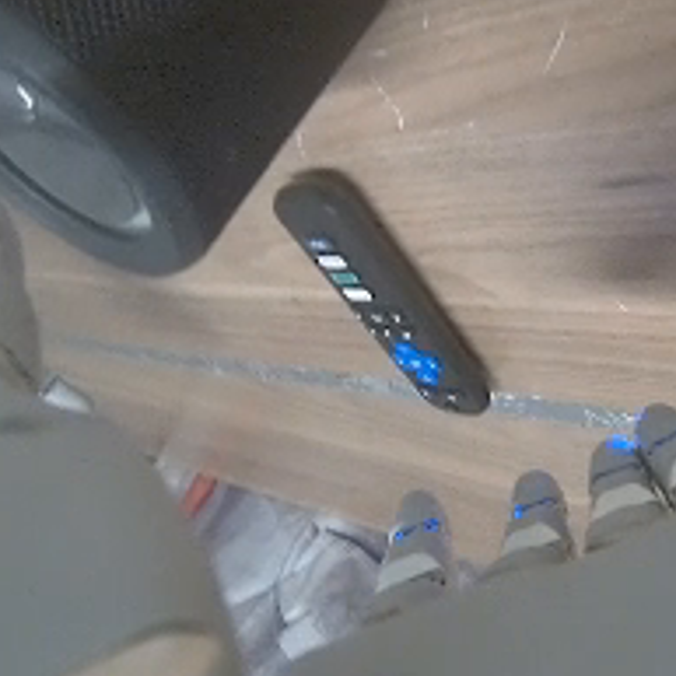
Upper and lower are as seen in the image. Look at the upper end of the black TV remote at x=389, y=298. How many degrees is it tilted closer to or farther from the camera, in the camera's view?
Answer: closer to the camera by 32°
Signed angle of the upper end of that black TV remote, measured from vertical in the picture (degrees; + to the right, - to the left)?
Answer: -37
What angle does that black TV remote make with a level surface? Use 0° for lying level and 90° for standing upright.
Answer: 1°
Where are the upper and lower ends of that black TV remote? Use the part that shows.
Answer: x=297, y=175 and x=477, y=415
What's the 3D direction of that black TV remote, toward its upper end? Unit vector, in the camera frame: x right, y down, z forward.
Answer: (-0.58, -0.64, -0.50)
